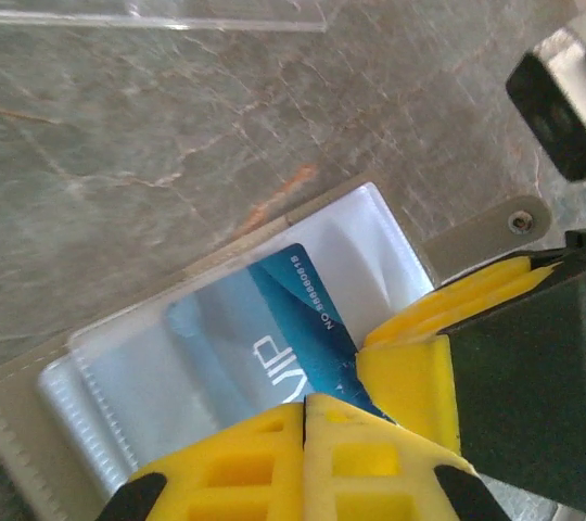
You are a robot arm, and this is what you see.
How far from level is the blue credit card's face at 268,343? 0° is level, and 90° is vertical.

6°

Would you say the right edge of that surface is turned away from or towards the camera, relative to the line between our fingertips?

away

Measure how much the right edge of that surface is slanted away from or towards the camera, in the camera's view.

24° away

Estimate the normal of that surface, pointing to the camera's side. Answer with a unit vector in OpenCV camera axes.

x=0.46, y=-0.25, z=-0.85

